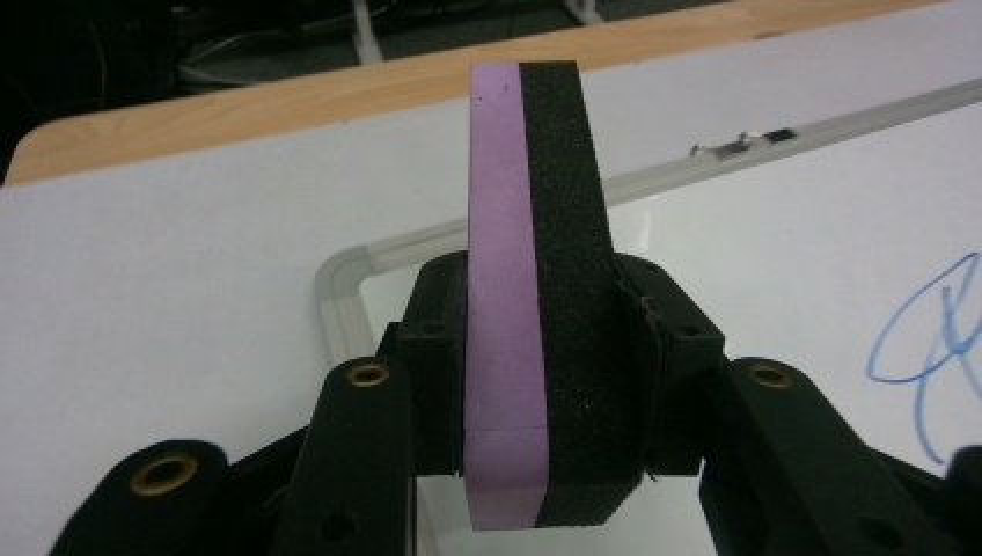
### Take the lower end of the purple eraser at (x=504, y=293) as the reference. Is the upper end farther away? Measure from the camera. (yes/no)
yes

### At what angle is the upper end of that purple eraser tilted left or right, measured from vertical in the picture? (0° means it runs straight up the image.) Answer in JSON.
{"direction": "left", "degrees": 1}

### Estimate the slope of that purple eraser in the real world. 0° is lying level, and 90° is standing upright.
10°

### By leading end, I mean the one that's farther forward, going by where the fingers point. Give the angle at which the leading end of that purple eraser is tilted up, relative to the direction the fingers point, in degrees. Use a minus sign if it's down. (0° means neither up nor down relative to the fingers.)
42

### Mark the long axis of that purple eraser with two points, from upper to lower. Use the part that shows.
(x=502, y=63) and (x=506, y=529)

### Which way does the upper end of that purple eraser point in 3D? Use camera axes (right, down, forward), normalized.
(0.00, -0.86, 0.51)

